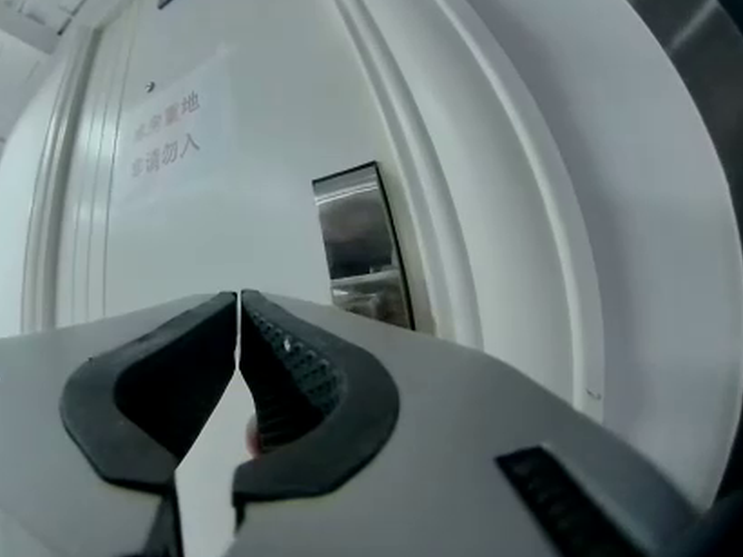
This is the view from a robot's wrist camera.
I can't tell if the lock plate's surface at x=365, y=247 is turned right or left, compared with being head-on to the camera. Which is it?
Left.
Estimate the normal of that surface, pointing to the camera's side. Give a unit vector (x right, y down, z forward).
[-0.18, 0.06, -0.98]
